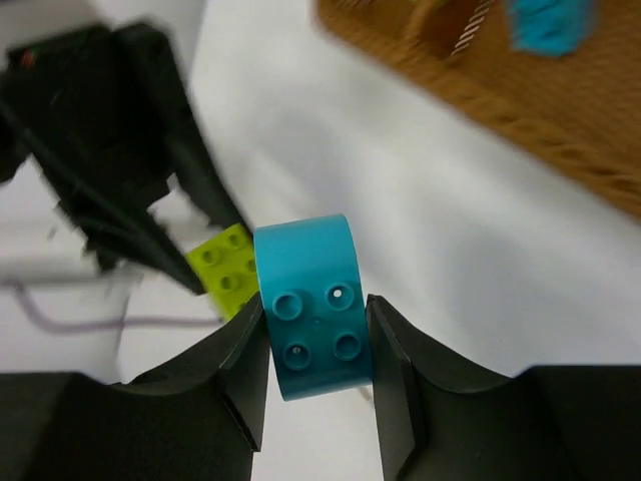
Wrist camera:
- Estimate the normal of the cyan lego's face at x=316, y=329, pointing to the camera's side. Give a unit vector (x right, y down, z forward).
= [0.04, 0.04, -1.00]
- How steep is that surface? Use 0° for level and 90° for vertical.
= 53 degrees.
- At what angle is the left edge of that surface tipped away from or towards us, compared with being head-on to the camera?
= Towards by 2 degrees.
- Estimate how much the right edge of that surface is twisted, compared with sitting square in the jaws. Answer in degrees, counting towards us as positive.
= -3
